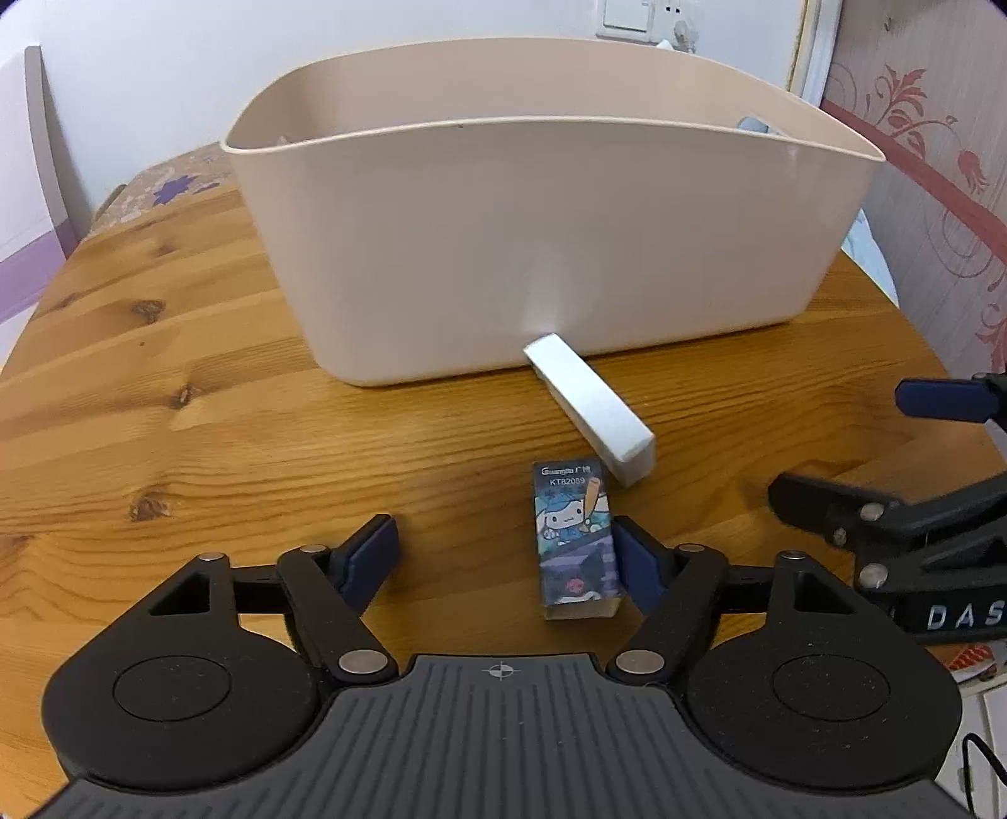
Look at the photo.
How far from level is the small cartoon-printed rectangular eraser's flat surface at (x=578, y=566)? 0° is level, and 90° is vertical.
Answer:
6 deg
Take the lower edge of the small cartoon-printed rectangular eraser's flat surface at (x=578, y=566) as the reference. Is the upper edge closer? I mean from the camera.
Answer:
no
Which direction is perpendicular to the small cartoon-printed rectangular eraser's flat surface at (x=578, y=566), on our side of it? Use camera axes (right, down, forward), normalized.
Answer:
x=-0.10, y=-0.59, z=-0.80
